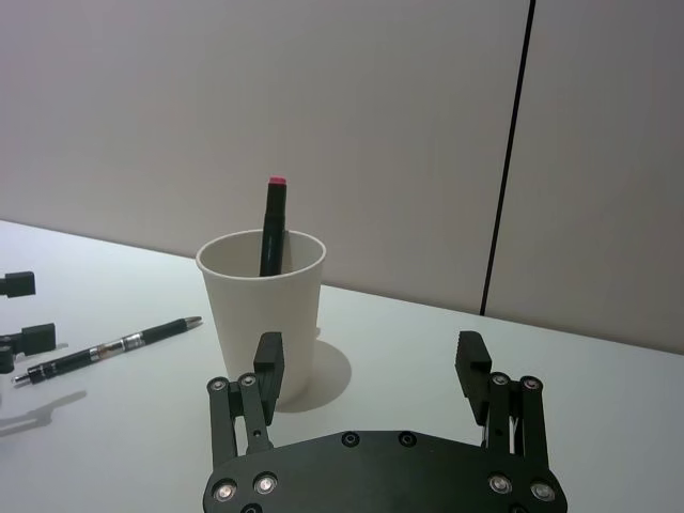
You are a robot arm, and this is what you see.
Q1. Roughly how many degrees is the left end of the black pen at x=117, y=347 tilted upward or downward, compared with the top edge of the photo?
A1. down by 18 degrees

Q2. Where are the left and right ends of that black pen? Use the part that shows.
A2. x=13, y=381 and x=201, y=319

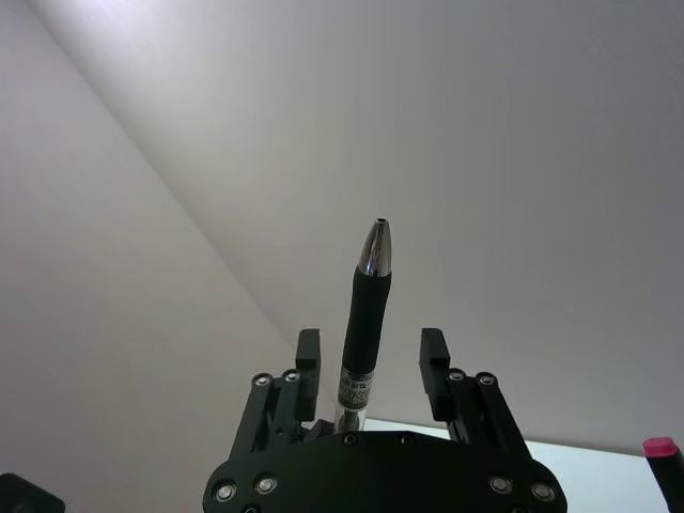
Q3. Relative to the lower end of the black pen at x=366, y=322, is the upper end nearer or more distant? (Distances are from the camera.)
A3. nearer

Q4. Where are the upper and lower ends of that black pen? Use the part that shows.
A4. x=383, y=218 and x=347, y=433

